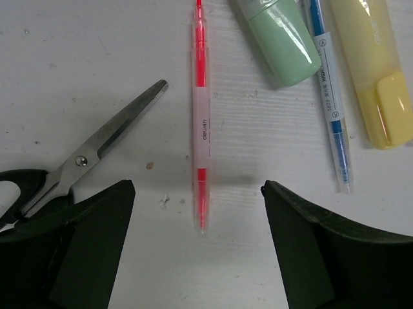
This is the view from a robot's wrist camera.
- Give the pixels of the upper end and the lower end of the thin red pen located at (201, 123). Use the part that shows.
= (199, 0) and (203, 234)
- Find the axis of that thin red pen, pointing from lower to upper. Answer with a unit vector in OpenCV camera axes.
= [-0.01, -0.95, -0.32]
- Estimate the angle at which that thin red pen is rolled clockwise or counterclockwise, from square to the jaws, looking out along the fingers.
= 0 deg
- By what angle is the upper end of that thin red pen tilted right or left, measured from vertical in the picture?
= Left by 1 deg
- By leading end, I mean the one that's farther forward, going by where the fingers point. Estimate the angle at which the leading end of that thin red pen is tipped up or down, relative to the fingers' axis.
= Up by 58 deg
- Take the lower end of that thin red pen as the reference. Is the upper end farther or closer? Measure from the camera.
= Closer
